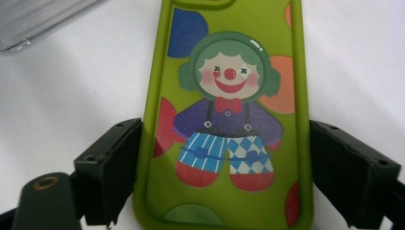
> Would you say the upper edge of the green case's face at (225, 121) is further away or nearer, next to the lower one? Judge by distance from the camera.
further away
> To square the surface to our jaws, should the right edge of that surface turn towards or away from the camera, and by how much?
turn it away from the camera by 1 degree
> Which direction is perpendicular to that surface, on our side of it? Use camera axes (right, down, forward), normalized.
(-0.01, -0.28, -0.96)
